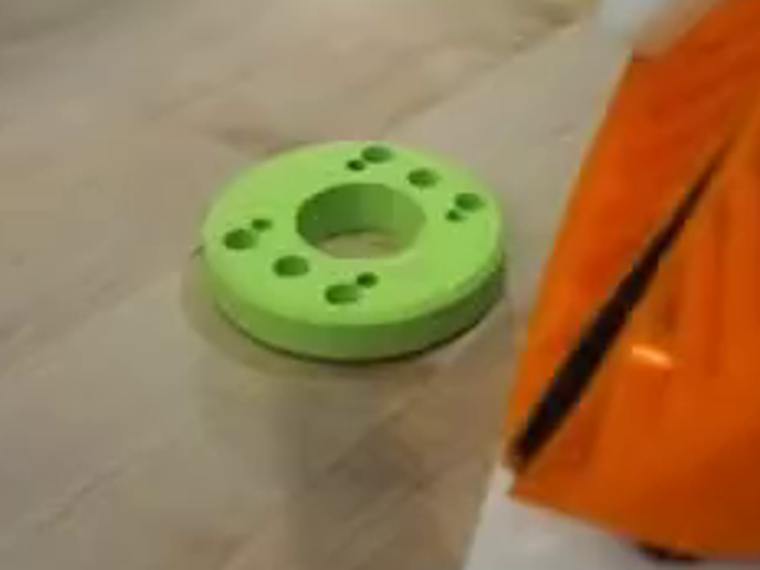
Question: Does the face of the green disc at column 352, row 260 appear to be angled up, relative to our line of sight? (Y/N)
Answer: Y

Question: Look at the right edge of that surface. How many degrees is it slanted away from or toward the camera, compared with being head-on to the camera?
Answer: toward the camera by 3°

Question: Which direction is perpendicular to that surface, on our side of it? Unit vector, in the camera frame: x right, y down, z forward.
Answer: (-0.02, -0.74, -0.68)

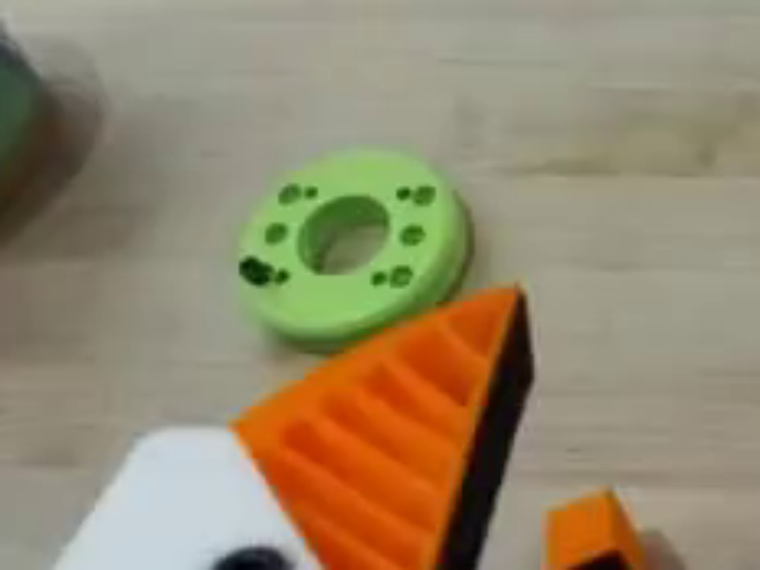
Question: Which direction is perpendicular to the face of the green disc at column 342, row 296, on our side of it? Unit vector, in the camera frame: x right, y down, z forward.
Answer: (-0.37, -0.51, -0.78)

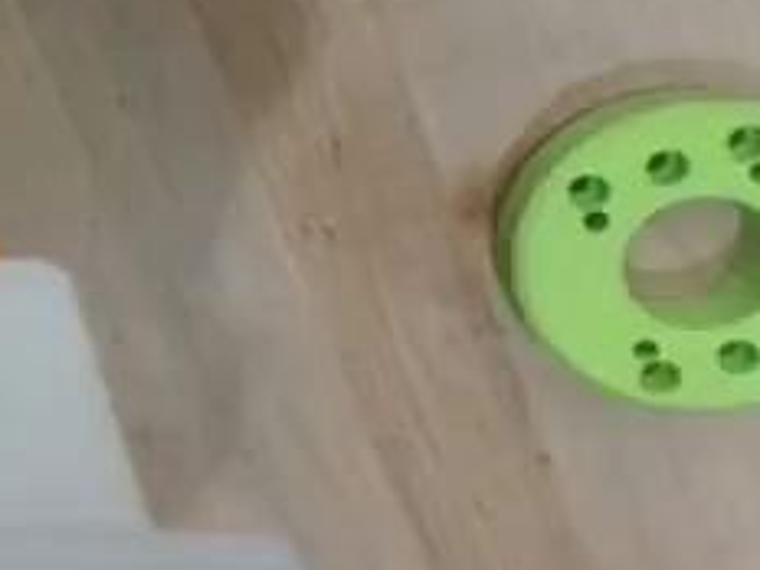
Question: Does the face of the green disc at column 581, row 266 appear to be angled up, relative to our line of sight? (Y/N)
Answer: N

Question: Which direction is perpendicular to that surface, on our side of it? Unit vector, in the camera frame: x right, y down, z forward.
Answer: (0.21, 0.36, -0.91)

